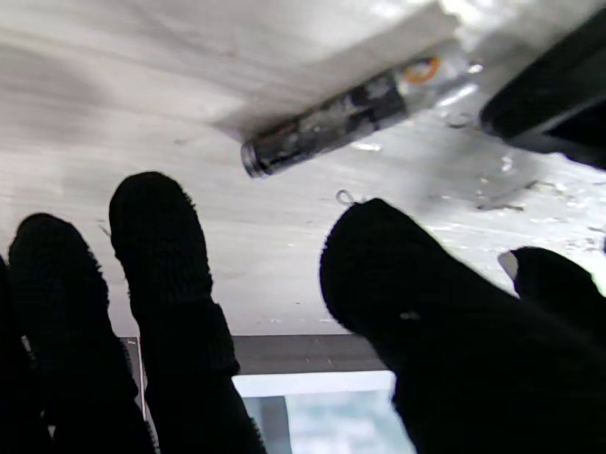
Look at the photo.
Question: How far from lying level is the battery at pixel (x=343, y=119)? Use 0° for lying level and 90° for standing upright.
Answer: 2°

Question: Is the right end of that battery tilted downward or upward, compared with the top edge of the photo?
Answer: up

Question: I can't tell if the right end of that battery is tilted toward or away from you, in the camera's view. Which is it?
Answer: toward

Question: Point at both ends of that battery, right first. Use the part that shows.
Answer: (x=473, y=58) and (x=243, y=165)

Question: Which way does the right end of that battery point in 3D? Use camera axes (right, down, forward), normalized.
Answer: x=0.89, y=-0.28, z=-0.36

